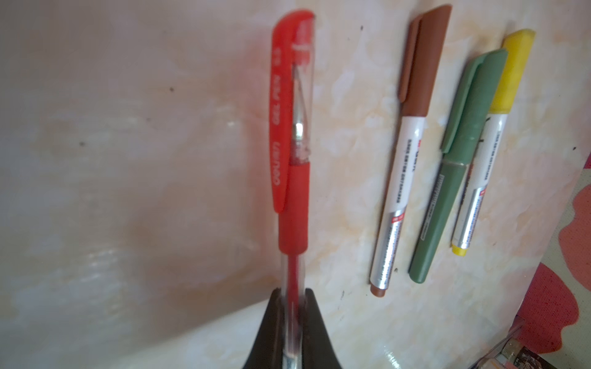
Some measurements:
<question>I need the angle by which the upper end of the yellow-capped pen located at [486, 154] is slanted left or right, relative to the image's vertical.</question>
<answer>Right by 18°.</answer>
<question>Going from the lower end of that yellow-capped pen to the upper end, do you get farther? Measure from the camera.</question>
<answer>No.</answer>
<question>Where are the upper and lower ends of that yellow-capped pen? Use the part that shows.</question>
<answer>[526, 28] and [455, 254]</answer>
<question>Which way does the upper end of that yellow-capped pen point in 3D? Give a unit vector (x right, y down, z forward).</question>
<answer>(0.01, -0.93, -0.36)</answer>
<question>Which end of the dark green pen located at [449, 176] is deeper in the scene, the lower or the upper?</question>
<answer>The lower end.</answer>
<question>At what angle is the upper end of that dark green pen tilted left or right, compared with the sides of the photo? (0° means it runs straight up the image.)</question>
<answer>Right by 17°.</answer>
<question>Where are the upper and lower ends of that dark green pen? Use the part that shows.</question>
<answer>[489, 50] and [416, 282]</answer>
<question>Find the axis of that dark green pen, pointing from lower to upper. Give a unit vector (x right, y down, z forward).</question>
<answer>(0.11, -0.95, -0.30)</answer>
